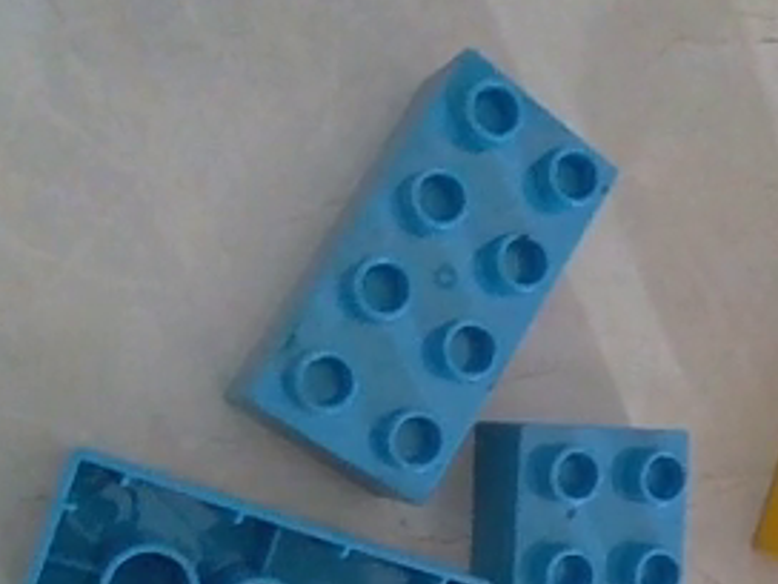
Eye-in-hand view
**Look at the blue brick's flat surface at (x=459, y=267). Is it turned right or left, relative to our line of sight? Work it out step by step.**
Normal (right, down, forward): (0.31, -0.10, -0.94)
Result: Right.

